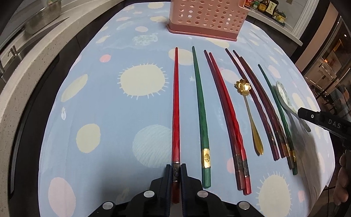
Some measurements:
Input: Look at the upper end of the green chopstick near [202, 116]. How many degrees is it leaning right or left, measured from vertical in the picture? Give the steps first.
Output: Ends: upper [192, 46]; lower [207, 188]
Result: left by 6 deg
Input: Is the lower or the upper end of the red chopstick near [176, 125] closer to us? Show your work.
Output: Ends: upper [176, 47]; lower [175, 203]
Axis, lower to upper (right, down, forward): (0.01, -0.82, 0.58)
Result: the lower end
